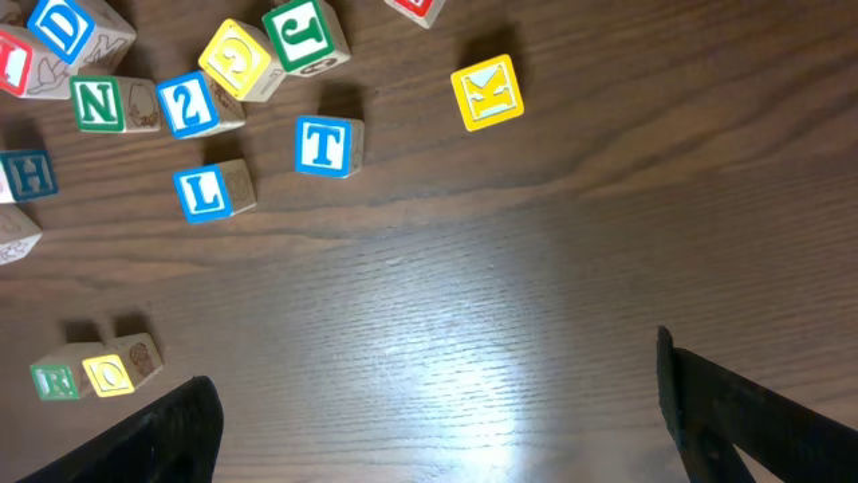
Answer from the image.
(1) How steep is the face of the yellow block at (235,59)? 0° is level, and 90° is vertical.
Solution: 1°
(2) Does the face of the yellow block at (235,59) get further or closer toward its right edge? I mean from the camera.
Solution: closer
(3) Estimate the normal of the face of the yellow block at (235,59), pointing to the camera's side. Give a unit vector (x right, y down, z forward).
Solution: x=-0.11, y=0.29, z=-0.95
